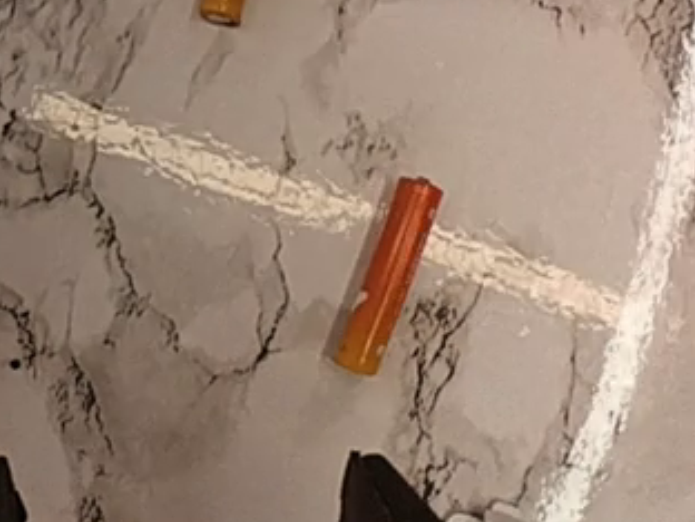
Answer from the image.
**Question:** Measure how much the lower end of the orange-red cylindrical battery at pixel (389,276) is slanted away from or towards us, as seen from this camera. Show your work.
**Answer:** Ends: lower (353,372); upper (423,179)
Axis, upper to lower (right, down, forward): [-0.34, 0.94, 0.01]
Result: 1° away

